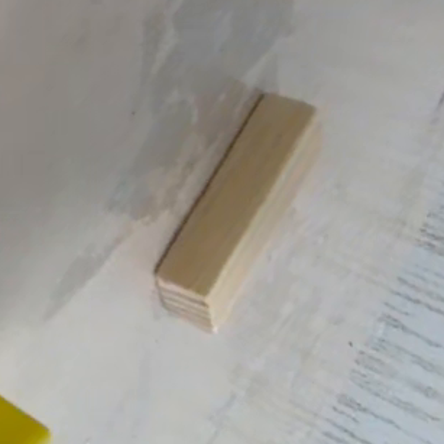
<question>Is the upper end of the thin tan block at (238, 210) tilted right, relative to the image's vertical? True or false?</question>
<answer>true</answer>
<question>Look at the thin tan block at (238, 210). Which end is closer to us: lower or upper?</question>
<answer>the lower end</answer>
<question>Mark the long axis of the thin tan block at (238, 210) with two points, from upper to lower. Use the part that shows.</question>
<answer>(300, 101) and (179, 316)</answer>
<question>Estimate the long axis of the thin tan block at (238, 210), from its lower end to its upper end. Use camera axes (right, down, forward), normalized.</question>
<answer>[0.45, -0.84, 0.31]</answer>
